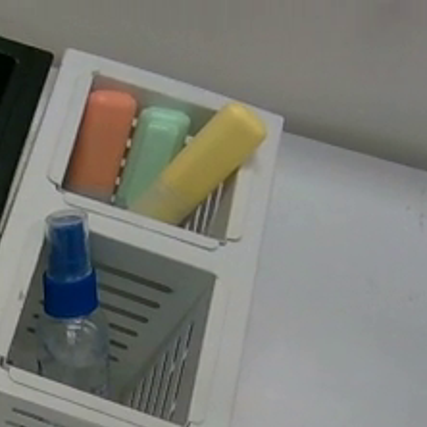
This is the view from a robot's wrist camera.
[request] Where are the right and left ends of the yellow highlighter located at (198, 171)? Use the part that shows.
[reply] (255, 114) and (145, 222)
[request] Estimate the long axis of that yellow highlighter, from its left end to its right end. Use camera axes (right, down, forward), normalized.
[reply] [0.72, -0.68, -0.16]
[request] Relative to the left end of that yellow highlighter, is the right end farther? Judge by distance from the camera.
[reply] No
